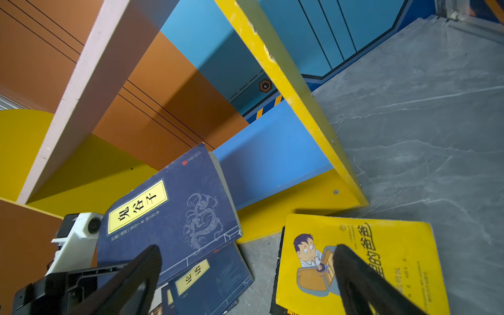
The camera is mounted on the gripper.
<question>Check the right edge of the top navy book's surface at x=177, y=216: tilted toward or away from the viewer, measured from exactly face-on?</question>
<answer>Toward.</answer>
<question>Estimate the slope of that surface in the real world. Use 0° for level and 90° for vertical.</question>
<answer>28 deg.</answer>
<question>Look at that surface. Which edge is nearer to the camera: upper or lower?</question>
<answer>Lower.</answer>
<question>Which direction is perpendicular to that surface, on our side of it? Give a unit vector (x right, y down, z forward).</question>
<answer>x=-0.26, y=-0.42, z=-0.87</answer>
